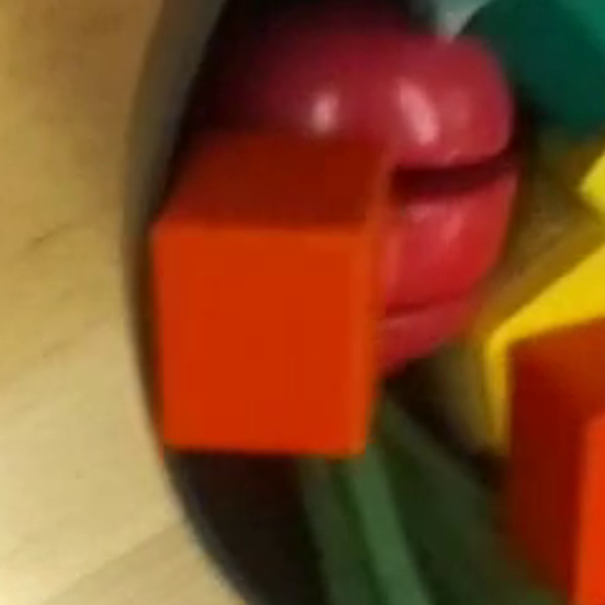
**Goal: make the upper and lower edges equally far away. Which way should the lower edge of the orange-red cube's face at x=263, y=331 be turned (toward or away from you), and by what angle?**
Turn it toward me by 24 degrees

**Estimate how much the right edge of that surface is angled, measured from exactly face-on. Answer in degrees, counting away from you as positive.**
-5

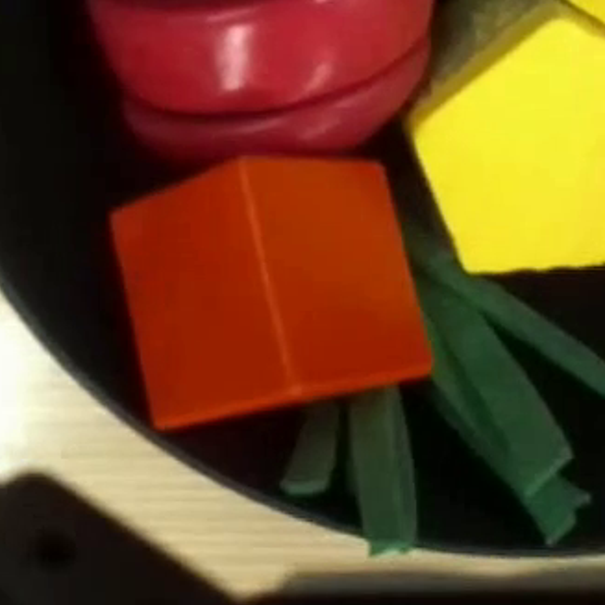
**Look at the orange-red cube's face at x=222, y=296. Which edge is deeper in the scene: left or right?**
Left

